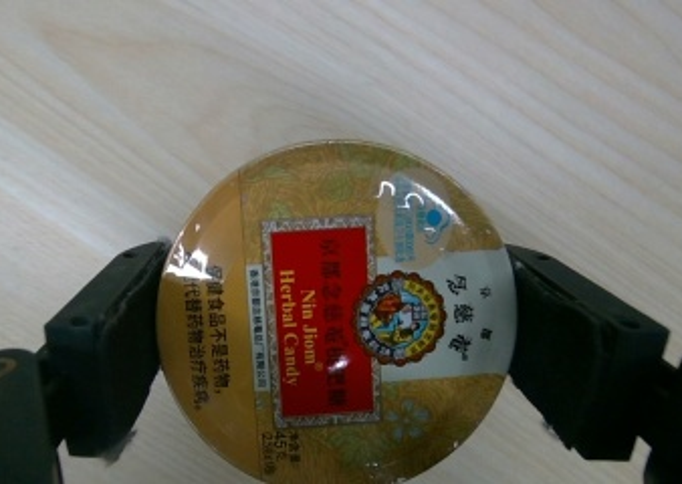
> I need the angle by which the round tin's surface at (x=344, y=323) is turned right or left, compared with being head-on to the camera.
right by 9°
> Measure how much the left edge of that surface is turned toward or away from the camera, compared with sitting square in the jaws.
toward by 2°
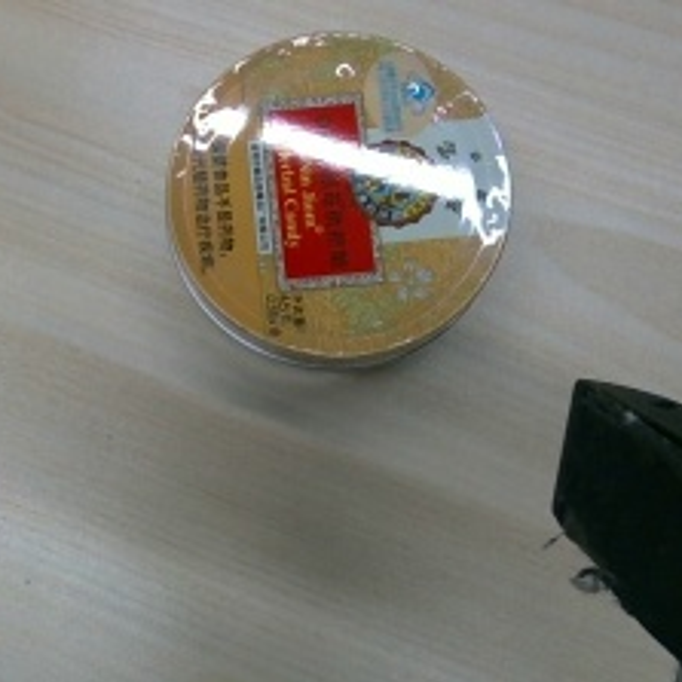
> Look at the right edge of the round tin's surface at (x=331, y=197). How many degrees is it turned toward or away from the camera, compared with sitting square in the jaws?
toward by 4°
